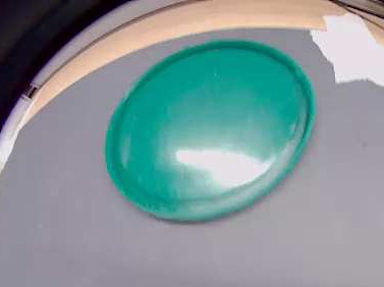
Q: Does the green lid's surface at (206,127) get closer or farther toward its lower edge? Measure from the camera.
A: Closer
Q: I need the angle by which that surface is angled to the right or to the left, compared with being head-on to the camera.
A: 18 degrees left
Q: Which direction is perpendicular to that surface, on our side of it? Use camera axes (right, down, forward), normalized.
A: [-0.33, -0.38, -0.87]
